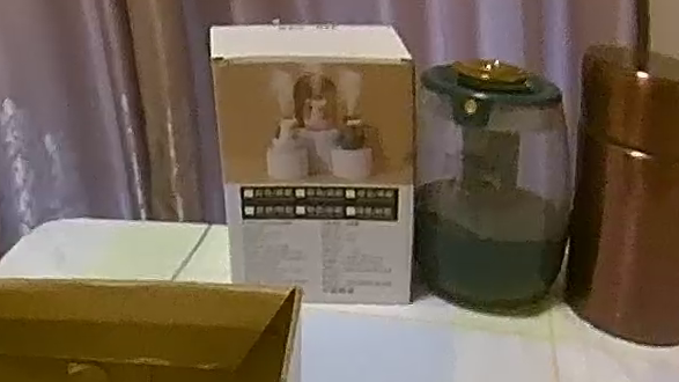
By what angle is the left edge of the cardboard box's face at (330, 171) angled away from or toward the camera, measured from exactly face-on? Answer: 6° toward
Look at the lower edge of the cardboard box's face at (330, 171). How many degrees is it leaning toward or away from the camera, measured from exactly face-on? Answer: 18° away
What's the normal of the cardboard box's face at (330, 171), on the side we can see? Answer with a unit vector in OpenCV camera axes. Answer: [0.10, 0.33, -0.94]
